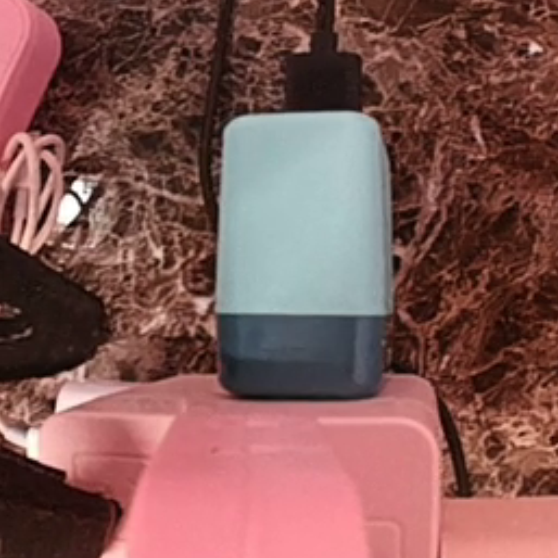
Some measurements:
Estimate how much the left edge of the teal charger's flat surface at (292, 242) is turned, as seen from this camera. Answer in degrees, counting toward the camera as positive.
-6

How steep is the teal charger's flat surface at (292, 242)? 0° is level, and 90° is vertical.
5°.

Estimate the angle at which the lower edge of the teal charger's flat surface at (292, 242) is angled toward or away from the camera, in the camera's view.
8° toward.

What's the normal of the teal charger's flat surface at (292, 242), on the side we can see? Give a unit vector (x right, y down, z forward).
x=-0.12, y=-0.09, z=-0.99

